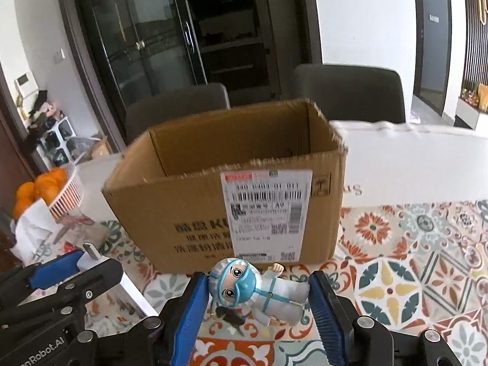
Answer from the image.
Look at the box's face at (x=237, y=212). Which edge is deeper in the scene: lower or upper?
Lower.

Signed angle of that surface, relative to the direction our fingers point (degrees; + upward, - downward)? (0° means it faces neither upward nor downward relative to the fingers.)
-30

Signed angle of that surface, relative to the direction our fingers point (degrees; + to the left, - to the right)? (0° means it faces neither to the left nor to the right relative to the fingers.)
-1

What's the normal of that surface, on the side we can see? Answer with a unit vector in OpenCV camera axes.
[-0.04, 0.61, -0.79]

